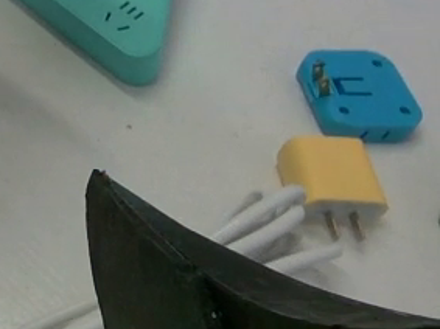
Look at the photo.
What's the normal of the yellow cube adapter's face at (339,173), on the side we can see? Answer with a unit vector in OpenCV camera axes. (0.27, -0.58, -0.77)
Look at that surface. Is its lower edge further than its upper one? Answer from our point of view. no
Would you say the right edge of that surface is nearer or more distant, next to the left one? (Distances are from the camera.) more distant
